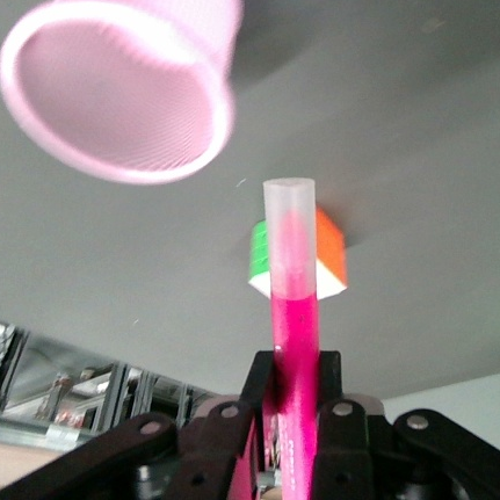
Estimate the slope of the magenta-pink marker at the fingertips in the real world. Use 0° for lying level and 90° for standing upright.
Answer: 45 degrees.
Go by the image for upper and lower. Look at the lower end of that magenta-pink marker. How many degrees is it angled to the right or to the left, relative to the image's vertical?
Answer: 2 degrees to the right.
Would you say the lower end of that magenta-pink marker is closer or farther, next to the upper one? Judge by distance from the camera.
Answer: Farther.
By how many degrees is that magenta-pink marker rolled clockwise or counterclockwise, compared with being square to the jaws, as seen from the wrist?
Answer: 0 degrees.
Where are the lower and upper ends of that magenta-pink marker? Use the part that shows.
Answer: <301, 499> and <290, 178>
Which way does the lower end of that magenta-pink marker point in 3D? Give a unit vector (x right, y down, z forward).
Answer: (0.05, 0.98, 0.17)
